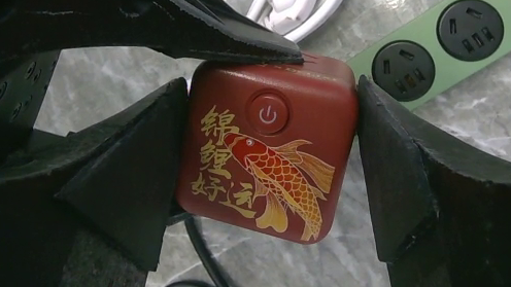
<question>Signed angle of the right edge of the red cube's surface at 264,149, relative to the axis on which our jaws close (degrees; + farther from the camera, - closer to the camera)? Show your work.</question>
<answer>Normal (right, down, forward): x=-0.15, y=0.35, z=-0.92
Line between the fingertips: x=1.00, y=0.01, z=-0.08
Result: -4</answer>
